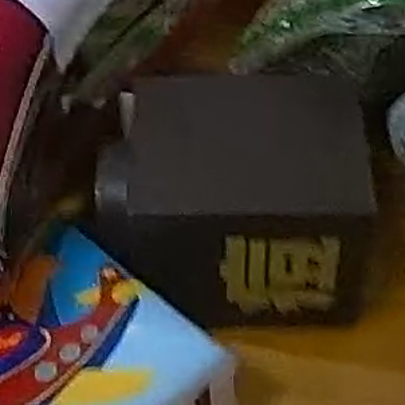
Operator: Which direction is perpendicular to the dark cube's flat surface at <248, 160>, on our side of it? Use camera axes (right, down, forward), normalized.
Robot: [0.03, -0.67, -0.74]
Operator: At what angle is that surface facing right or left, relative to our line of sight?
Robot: right by 5 degrees
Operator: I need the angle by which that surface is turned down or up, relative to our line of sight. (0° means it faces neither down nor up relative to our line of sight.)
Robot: up by 44 degrees
